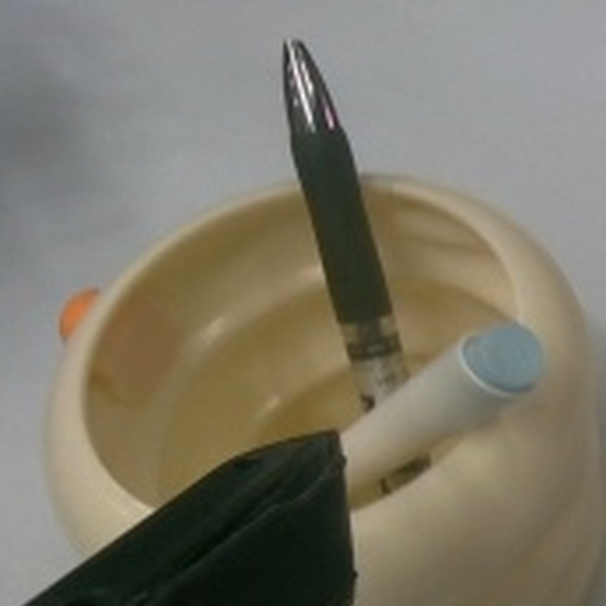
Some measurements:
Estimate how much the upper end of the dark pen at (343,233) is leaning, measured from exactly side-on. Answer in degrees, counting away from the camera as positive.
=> -3
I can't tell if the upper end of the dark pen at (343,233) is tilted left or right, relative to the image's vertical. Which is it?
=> left
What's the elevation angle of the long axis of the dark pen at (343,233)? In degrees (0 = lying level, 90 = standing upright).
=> 50 degrees
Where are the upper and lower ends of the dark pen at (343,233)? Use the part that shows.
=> (292,39) and (389,403)
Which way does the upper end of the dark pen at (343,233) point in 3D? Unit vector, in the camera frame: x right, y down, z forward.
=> (-0.24, -0.96, -0.12)
